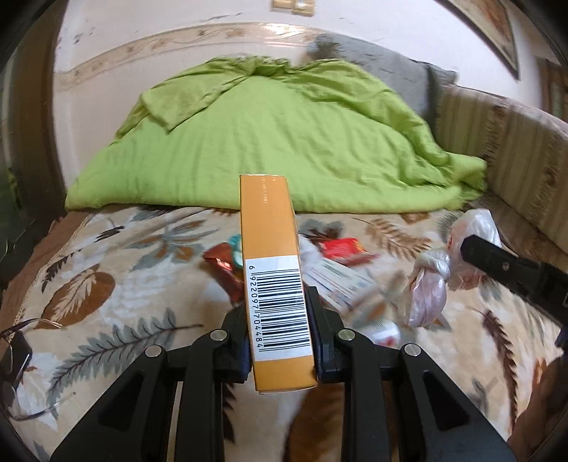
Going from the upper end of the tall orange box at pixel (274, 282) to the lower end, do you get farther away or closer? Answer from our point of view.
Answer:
Closer.
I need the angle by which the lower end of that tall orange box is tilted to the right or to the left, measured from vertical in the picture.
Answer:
Right by 6°.
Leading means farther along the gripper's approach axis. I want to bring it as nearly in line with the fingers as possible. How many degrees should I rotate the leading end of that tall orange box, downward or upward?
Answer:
Turn it down by 48°.
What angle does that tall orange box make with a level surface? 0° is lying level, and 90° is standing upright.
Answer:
29°.
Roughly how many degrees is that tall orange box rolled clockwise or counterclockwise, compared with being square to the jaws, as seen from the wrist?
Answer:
CCW by 8°.
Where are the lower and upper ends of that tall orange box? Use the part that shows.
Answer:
(286, 391) and (264, 172)
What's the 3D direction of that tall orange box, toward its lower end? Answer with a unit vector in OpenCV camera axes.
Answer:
x=0.11, y=0.88, z=-0.46
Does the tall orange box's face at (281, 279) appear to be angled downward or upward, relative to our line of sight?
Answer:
Up.
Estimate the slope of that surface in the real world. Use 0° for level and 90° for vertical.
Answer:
29°.
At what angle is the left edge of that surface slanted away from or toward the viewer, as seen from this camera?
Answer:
Toward by 4°.
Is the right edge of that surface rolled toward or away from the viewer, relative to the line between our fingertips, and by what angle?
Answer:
Away by 3°.
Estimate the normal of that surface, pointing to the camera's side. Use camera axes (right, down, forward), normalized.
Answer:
x=0.08, y=-0.47, z=-0.88
